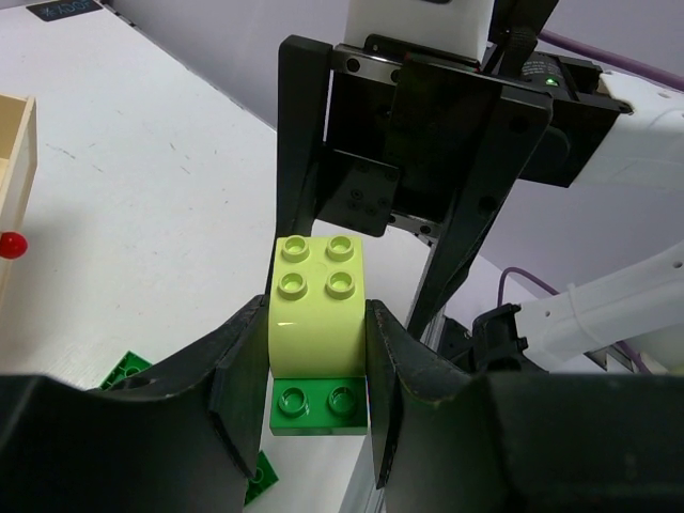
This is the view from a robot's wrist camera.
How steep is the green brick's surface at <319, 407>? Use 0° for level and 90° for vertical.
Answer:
31 degrees.
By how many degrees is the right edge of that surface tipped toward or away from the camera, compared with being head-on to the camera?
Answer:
5 degrees toward.
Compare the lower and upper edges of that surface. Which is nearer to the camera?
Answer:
Lower.
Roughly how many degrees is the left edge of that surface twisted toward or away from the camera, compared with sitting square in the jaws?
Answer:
3 degrees away.
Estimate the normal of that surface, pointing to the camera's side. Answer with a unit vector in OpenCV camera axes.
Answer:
[-0.04, -0.53, -0.85]
